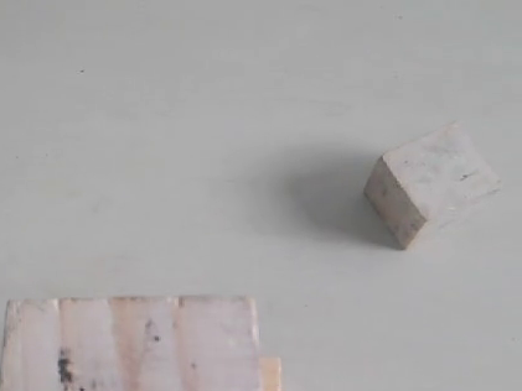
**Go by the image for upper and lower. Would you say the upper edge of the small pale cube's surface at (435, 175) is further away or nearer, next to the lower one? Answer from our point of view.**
Further away

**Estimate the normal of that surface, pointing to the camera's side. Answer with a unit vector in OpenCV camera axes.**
[0.03, -0.42, -0.91]

